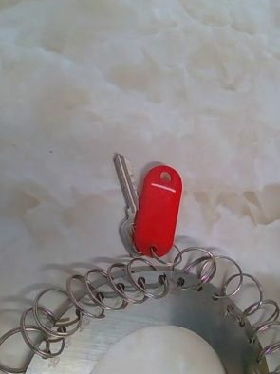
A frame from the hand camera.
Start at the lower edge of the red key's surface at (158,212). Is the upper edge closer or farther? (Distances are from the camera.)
farther

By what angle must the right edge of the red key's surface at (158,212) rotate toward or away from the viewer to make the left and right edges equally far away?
turn it 26° toward the viewer

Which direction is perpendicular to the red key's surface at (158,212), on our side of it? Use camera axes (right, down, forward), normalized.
[0.39, -0.26, -0.88]

